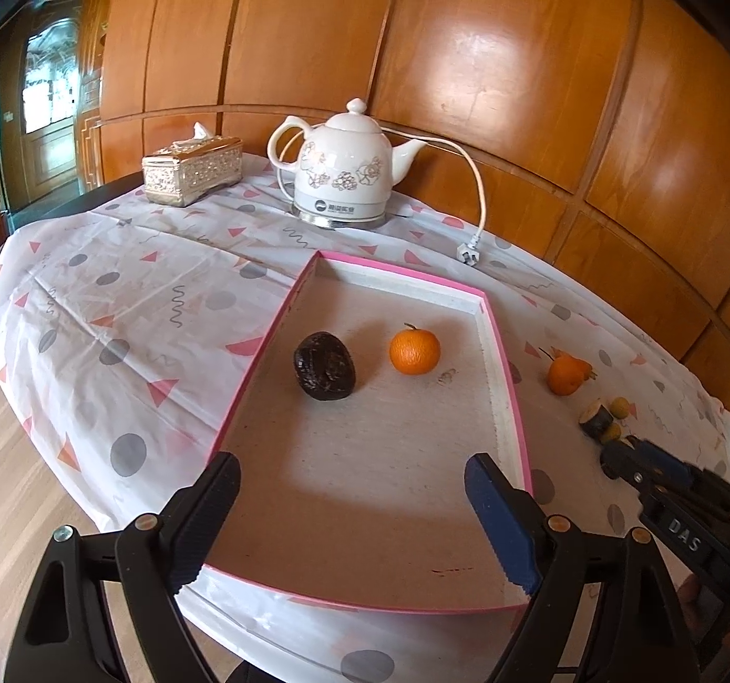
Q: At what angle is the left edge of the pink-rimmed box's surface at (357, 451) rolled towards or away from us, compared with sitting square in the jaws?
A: 9 degrees towards us
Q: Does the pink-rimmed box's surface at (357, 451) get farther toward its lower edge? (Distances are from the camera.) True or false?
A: false
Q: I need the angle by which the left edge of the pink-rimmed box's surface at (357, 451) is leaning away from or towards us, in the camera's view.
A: 12 degrees towards us
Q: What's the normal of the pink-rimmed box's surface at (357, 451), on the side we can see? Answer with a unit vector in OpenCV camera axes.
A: x=0.19, y=-0.72, z=-0.67
